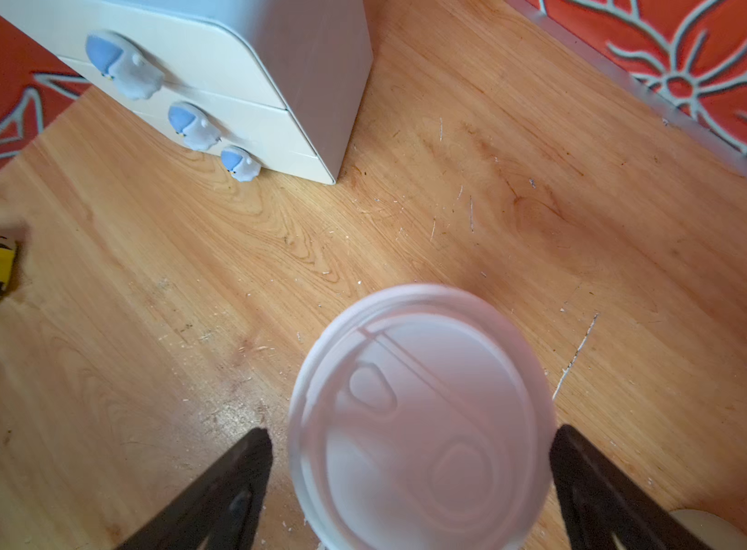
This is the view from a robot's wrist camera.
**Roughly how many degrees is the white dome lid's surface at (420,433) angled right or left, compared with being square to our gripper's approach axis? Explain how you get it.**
Normal (right, down, forward): [-0.13, -0.13, -0.98]
Fingers: [0.12, -0.46, 0.88]
Result: 0°

